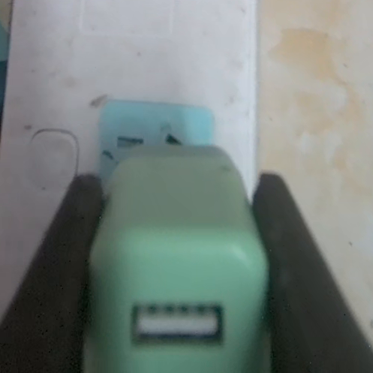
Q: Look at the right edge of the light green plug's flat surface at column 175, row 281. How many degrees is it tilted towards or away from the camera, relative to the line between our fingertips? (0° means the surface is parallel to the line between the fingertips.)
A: 2° away from the camera
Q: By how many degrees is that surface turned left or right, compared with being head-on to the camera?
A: 2° right
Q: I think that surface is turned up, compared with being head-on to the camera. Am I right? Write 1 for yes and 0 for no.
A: 0
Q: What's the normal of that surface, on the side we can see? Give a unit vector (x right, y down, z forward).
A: x=0.06, y=0.44, z=-0.90
